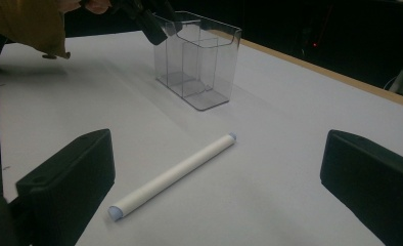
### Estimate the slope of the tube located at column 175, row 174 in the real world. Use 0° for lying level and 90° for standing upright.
1 deg

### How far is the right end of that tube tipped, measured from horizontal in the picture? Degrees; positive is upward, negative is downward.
33

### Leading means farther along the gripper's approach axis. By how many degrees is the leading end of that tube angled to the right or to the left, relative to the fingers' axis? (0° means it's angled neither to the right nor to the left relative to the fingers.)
48 deg right

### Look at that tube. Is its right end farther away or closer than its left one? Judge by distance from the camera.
Farther away

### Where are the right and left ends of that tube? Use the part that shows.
column 235, row 135 and column 109, row 216

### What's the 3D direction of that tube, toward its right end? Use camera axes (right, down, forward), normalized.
[0.71, -0.37, 0.61]

